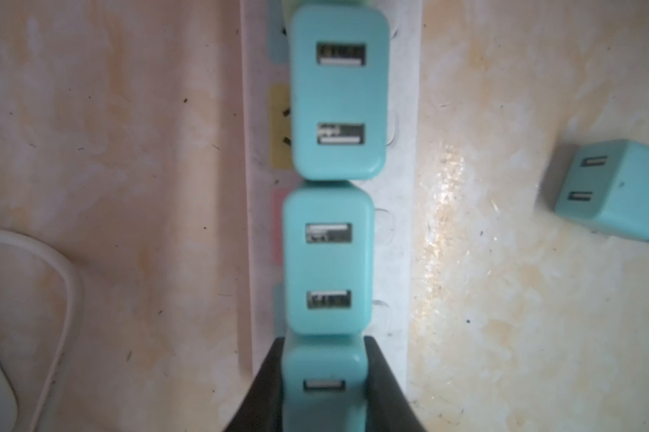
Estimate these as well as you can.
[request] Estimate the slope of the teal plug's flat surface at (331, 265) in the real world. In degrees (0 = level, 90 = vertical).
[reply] 3°
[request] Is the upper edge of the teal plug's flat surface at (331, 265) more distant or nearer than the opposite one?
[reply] nearer
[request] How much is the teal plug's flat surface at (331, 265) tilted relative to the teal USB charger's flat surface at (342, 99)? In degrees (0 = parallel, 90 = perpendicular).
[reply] 2°
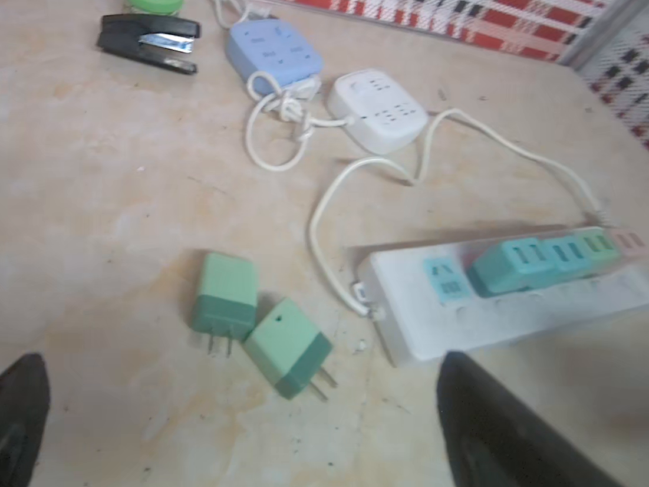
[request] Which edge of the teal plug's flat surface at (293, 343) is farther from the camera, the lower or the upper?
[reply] upper
